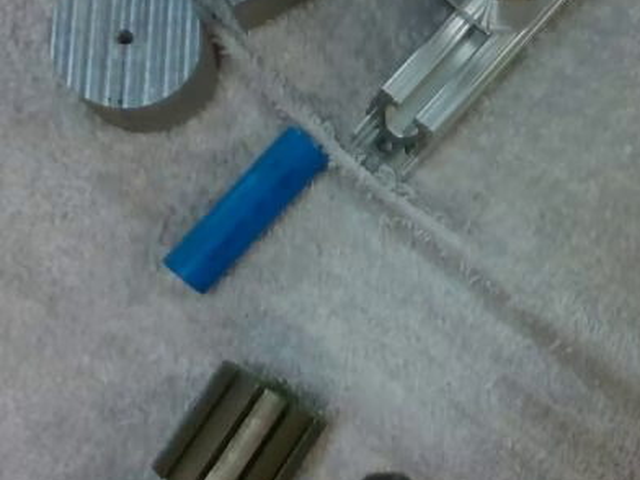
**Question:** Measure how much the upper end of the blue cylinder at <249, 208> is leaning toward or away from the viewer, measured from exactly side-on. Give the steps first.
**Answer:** Ends: upper <313, 139>; lower <182, 279>
Axis, lower to upper (right, down, forward): x=0.66, y=-0.75, z=0.09
Result: Away from the viewer by 4 degrees.

